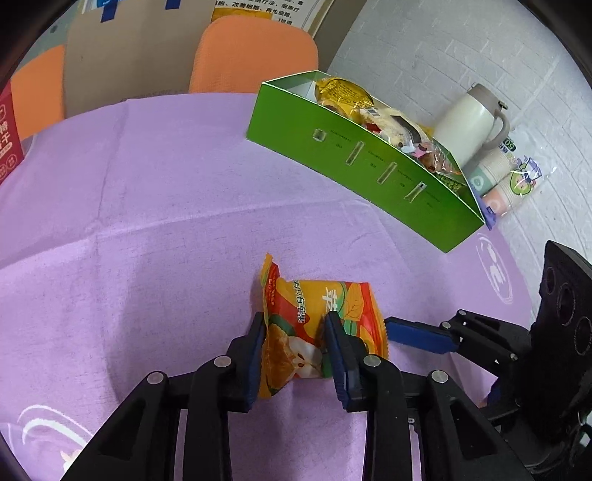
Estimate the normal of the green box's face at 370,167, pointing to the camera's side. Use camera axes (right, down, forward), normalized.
x=-0.33, y=0.71, z=-0.62
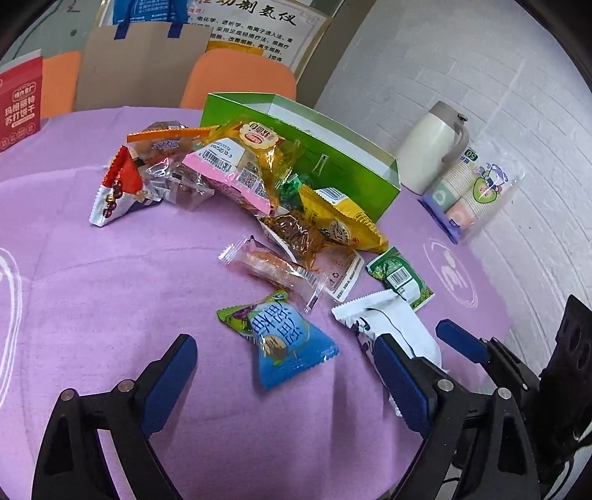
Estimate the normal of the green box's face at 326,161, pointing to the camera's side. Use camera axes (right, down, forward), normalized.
x=-0.37, y=0.55, z=-0.74
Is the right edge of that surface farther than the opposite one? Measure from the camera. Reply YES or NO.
NO
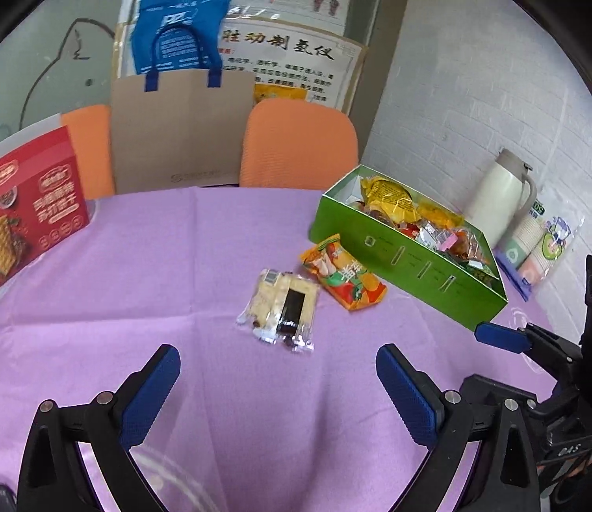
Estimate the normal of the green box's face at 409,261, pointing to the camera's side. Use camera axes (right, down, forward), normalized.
x=-0.46, y=0.53, z=-0.72
